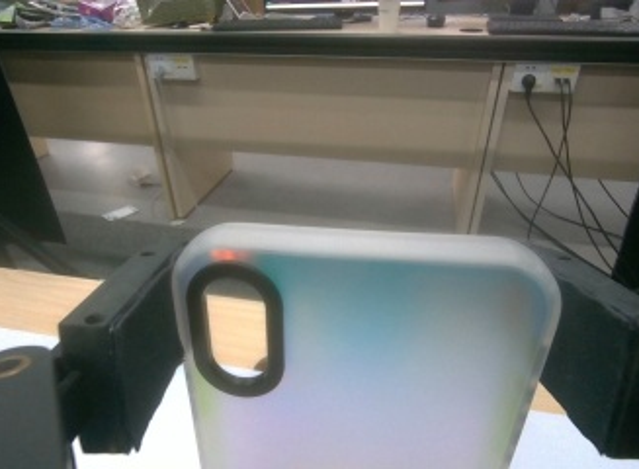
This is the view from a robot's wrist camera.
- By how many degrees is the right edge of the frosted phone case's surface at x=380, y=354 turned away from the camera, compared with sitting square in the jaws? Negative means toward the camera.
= -4
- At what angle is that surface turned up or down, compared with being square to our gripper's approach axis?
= 4° down
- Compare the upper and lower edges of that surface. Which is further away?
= lower
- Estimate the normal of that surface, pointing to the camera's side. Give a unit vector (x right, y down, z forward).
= (-0.05, 0.38, -0.92)
